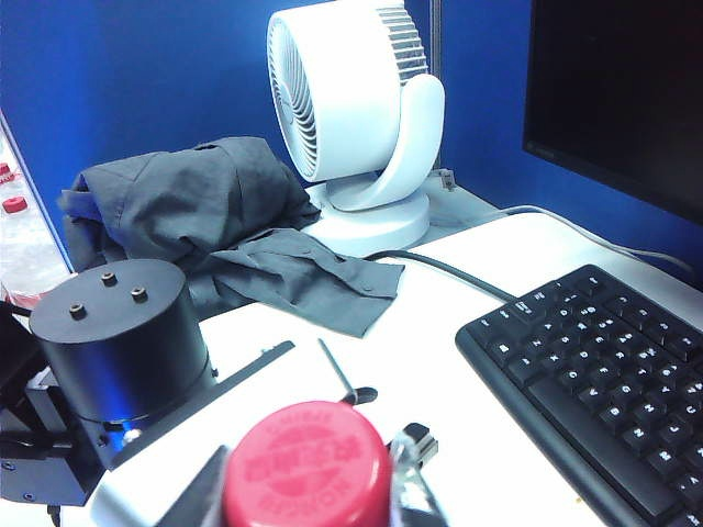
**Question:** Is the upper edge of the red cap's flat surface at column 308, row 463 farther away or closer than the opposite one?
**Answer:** farther away

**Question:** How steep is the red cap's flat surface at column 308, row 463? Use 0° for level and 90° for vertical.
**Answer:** 6 deg

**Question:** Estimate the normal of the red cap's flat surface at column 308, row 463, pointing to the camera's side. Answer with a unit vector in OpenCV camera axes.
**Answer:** x=-0.01, y=-0.86, z=-0.51

